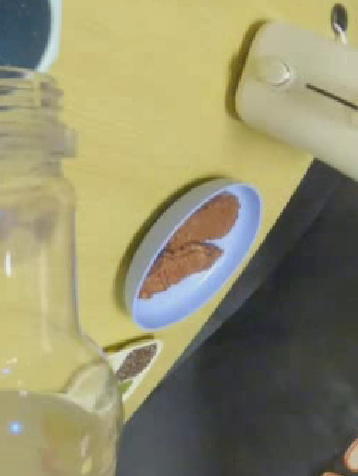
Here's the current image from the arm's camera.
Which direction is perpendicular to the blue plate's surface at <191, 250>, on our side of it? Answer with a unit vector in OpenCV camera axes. (0.72, 0.53, -0.46)
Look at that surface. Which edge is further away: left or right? The right edge
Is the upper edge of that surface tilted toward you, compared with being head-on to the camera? Yes
